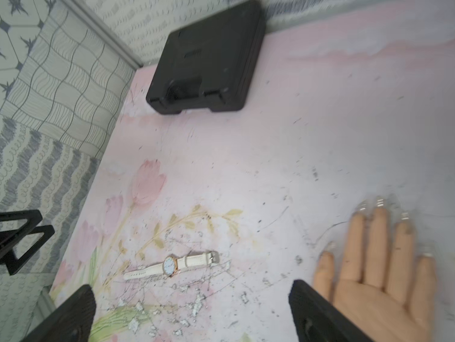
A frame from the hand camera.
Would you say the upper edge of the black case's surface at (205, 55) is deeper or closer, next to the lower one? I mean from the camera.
Deeper

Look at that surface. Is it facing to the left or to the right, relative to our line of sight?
Left

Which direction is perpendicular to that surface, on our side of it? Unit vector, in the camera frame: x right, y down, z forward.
[-0.43, -0.34, -0.84]

